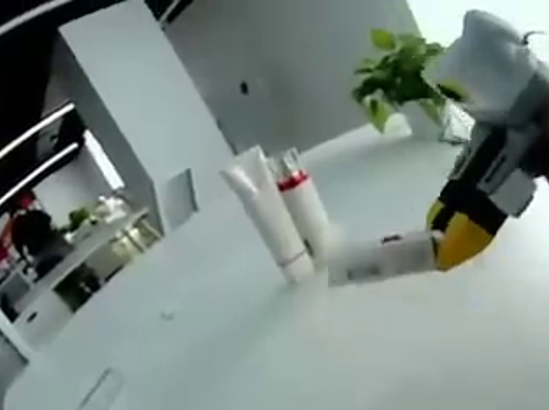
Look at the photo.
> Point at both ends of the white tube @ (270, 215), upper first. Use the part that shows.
(238, 155) and (302, 277)
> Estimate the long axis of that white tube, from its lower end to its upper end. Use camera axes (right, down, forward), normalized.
x=-0.43, y=-0.88, z=-0.22
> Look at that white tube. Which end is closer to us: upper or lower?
the upper end
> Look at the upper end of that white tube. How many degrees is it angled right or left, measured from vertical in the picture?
left by 28°
